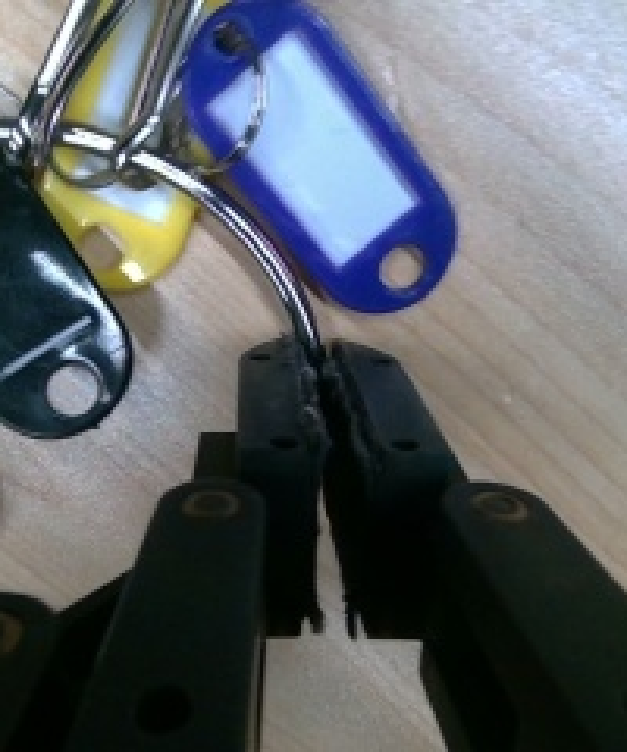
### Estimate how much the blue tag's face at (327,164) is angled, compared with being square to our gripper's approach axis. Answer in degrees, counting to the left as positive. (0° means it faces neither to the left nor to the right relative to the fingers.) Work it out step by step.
Normal (right, down, forward): [0.15, 0.40, -0.91]
Fingers: [-0.08, -0.31, 0.95]
Result: -4

